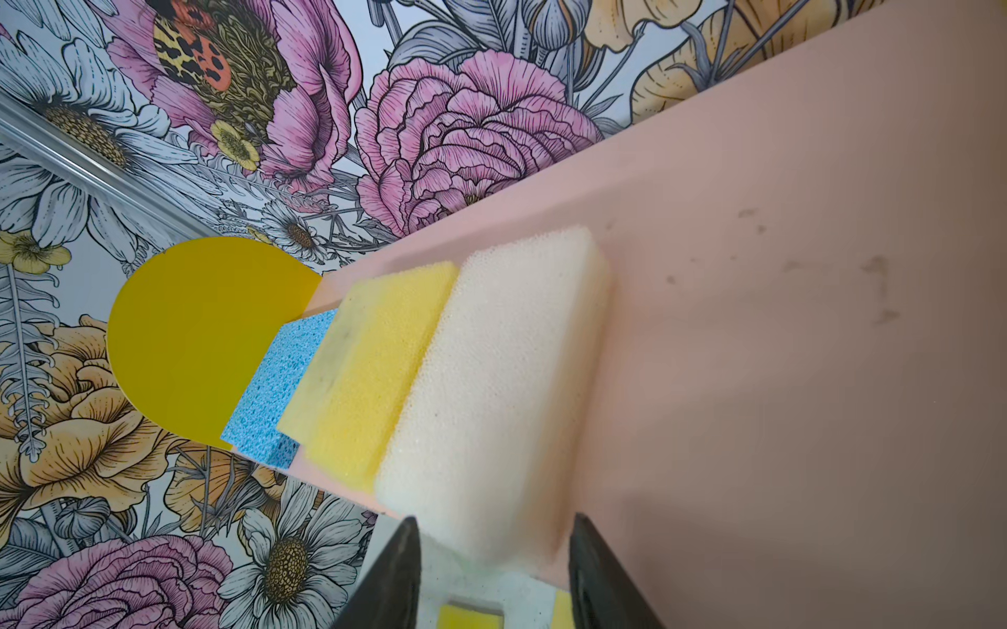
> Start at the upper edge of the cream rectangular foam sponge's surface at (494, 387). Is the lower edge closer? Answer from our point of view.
Yes
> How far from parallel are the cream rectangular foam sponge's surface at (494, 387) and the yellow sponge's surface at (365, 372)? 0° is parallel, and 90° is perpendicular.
9°
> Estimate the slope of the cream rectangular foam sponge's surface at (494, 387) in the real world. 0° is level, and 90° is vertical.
8°
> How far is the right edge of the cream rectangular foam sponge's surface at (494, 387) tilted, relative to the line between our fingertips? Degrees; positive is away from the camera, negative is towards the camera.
-32
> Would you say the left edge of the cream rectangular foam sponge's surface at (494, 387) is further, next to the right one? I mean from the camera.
Yes
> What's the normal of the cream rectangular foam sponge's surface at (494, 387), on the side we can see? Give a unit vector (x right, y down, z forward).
[-0.50, -0.48, -0.72]
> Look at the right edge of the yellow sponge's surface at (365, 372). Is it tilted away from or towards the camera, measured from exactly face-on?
Towards
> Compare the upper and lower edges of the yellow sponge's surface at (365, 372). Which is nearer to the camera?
Lower
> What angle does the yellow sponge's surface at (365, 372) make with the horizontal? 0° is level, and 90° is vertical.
1°
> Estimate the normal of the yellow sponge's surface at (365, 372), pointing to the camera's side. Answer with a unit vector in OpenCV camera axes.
[-0.61, -0.50, -0.62]
